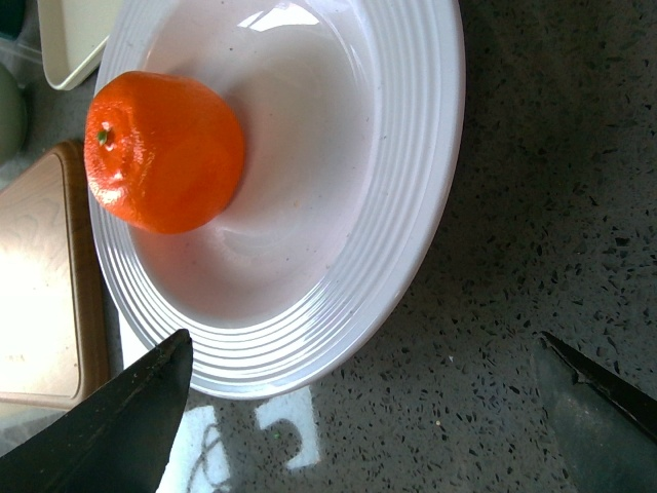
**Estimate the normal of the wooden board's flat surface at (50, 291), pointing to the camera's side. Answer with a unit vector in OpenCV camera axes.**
[-0.59, -0.02, -0.81]

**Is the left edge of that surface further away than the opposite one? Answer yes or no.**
Yes

